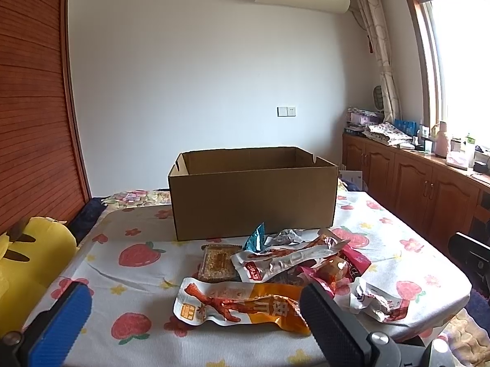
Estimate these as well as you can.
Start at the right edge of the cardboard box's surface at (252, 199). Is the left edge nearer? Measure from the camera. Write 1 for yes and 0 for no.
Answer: 1
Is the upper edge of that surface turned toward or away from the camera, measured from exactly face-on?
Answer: Toward.
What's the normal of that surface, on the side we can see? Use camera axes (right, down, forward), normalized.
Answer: (0.17, 0.31, -0.93)
